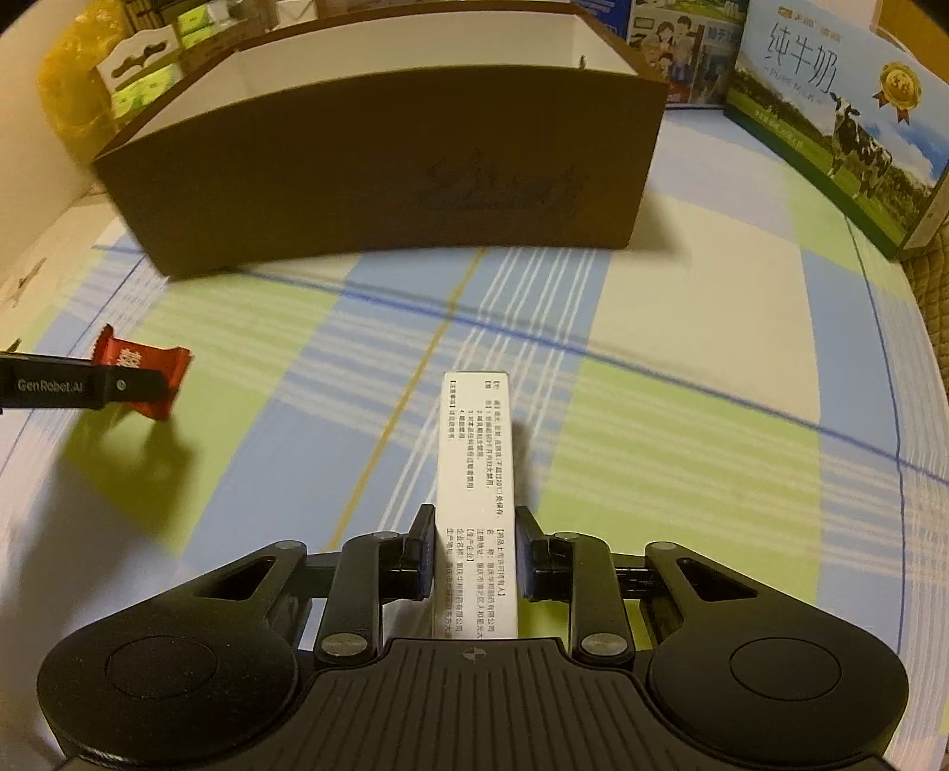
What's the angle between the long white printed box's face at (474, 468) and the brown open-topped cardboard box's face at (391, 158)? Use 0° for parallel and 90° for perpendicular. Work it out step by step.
Normal (right, down, forward): x=-0.02, y=-0.52, z=-0.86
Other normal: x=-0.01, y=0.86, z=-0.51
Result: 90 degrees

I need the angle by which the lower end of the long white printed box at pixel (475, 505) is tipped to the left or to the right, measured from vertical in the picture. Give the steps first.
Ends: lower (475, 639); upper (475, 370)
Result: 0 degrees

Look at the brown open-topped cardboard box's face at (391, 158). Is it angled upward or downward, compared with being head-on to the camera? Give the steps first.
Normal (right, down, forward): x=-0.01, y=0.86, z=-0.51
Result: downward

